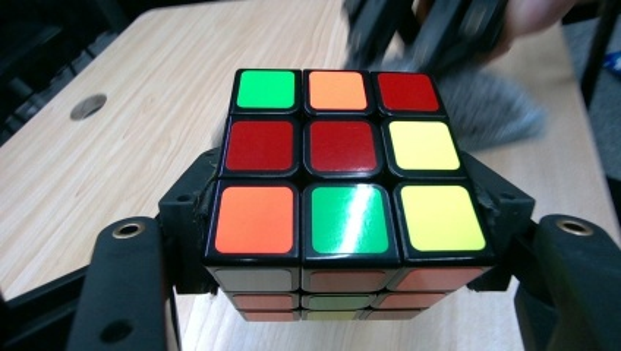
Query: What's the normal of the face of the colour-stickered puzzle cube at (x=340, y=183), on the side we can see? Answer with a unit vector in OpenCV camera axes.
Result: x=0.04, y=-0.54, z=-0.84
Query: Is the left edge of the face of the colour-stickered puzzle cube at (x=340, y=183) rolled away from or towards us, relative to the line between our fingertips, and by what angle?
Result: Towards by 2°
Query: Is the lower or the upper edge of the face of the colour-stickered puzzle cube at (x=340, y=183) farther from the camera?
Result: Upper
